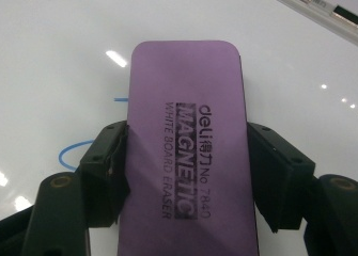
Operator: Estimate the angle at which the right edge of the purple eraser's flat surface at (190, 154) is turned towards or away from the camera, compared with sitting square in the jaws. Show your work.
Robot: Normal (right, down, forward): x=0.03, y=-0.25, z=-0.97
Line between the fingertips: x=1.00, y=0.01, z=0.08
Result: 3° towards
